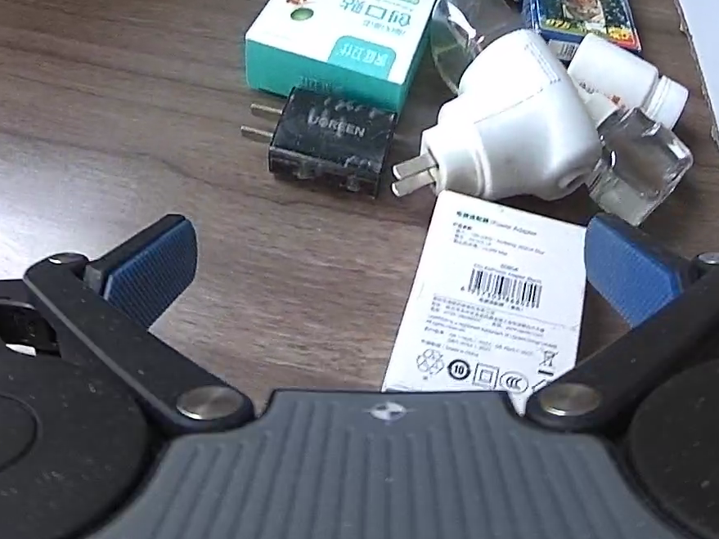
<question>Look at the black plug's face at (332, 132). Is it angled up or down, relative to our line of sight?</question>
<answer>Up.</answer>
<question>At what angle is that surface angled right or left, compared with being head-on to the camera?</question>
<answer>4° right.</answer>
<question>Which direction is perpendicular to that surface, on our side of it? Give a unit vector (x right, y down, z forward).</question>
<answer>(0.09, -0.41, -0.91)</answer>
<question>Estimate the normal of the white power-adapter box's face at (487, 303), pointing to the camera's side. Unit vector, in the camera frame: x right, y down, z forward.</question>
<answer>(0.06, -0.42, -0.90)</answer>
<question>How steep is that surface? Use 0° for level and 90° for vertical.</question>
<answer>1°.</answer>
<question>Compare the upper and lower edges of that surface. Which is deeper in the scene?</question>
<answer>Upper.</answer>
